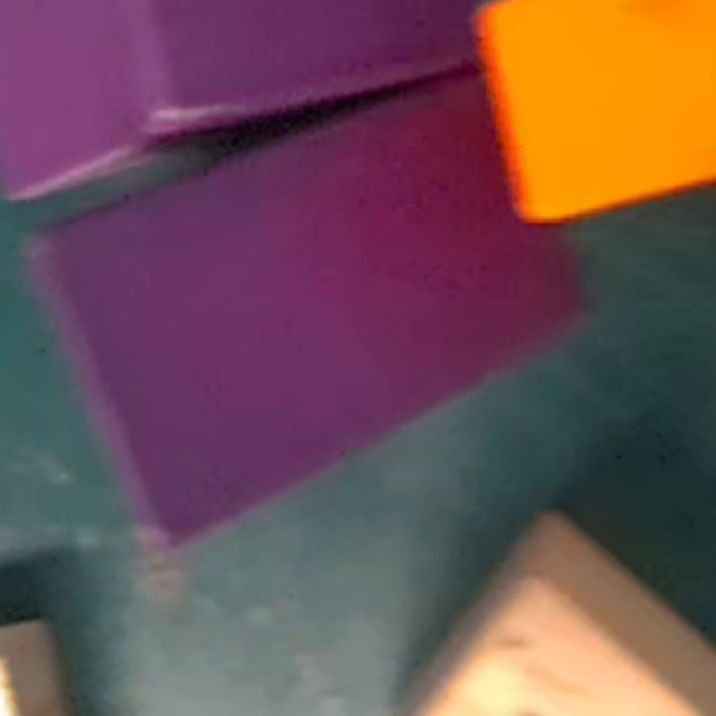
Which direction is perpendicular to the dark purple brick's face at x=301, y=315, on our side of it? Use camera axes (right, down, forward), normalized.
(0.50, -0.18, -0.85)
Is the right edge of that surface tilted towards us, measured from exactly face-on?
no
